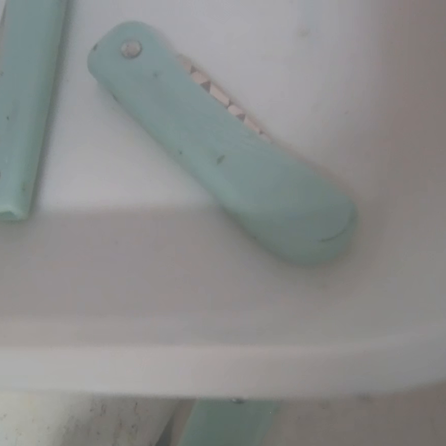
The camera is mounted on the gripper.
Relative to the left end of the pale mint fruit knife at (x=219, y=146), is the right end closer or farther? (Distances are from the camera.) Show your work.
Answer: Ends: right (x=336, y=257); left (x=100, y=32)
Axis, left to right (right, down, forward): [0.70, 0.69, -0.17]
Result: closer
